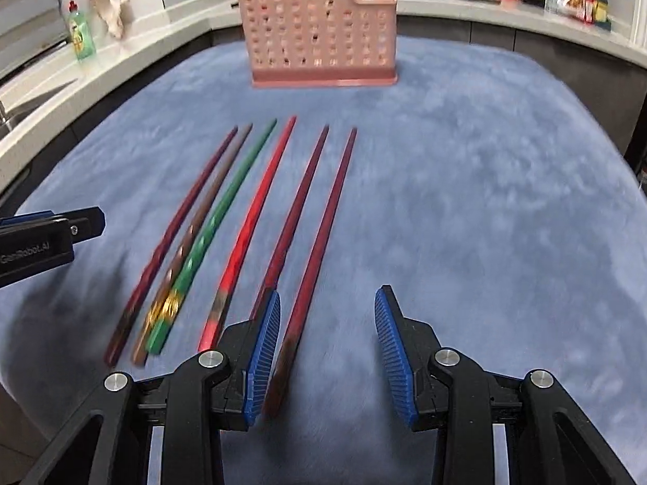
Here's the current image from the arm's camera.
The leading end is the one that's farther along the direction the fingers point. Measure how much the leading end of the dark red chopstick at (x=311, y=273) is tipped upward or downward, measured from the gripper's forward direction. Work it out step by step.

Ends: upper (x=355, y=127); lower (x=267, y=417)
Axis, lower to upper (right, down, forward): (0.22, -0.76, 0.62)
Fingers: (0.01, -0.33, 0.94)
Result: 32 deg upward

